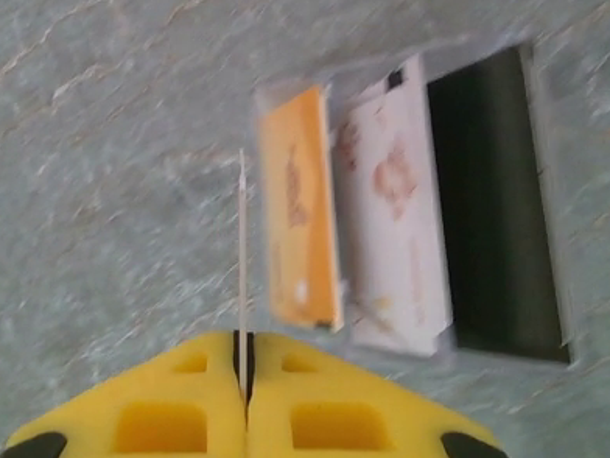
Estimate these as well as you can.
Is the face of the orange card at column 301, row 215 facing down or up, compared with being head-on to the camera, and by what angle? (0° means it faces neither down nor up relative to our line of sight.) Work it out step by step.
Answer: Normal (right, down, forward): x=-0.90, y=0.03, z=-0.44
Result: 3 degrees down.
